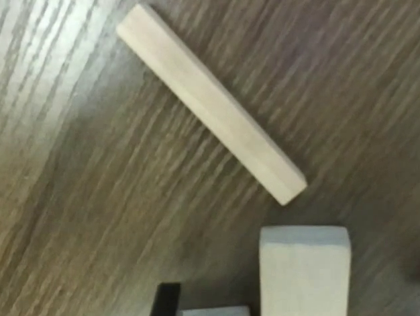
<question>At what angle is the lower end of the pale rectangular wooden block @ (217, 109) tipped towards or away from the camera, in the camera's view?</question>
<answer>2° away</answer>
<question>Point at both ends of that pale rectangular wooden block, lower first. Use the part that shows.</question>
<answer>(297, 195) and (129, 12)</answer>
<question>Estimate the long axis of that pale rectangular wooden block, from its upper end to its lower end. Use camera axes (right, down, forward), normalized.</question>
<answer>x=0.69, y=0.71, z=0.09</answer>
